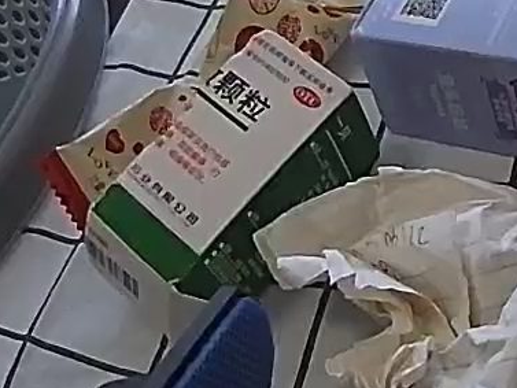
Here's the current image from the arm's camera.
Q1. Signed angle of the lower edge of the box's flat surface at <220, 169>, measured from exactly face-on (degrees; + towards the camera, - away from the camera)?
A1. 29

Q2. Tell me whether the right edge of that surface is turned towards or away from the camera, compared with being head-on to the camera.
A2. towards the camera

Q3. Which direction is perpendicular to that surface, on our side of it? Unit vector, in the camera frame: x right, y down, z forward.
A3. [-0.16, -0.45, -0.88]

